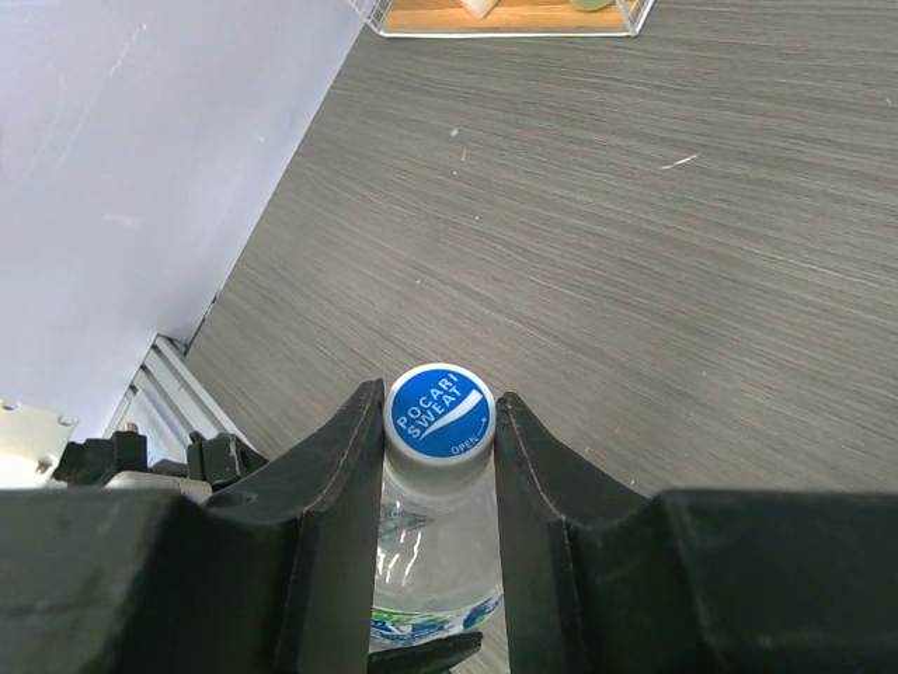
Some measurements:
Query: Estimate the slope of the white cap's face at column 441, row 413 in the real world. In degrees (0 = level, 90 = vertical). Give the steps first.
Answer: Normal (right, down, forward): x=0.09, y=-0.56, z=-0.82
Up: x=-0.55, y=-0.26, z=-0.79
Result: 41°.
